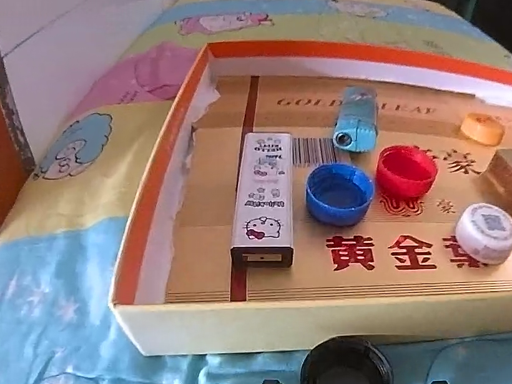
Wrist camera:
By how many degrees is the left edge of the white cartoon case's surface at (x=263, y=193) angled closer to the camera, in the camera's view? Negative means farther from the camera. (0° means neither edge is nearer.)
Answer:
-1
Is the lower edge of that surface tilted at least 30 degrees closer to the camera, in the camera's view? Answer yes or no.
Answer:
yes
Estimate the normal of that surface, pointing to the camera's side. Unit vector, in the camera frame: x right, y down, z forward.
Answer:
(-0.03, -0.72, -0.69)
